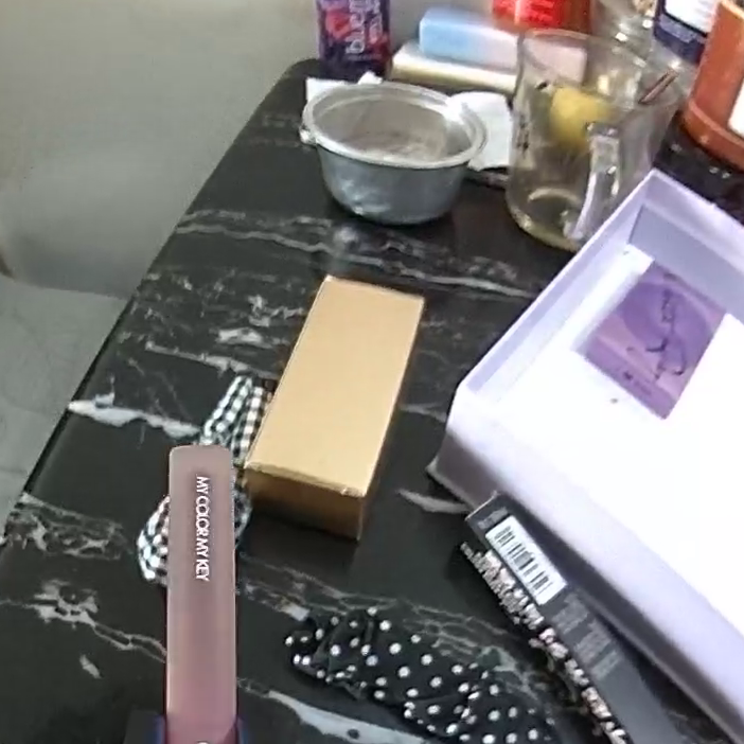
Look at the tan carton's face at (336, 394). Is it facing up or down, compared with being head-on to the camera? up
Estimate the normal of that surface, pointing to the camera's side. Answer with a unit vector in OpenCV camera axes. x=0.05, y=-0.63, z=-0.78
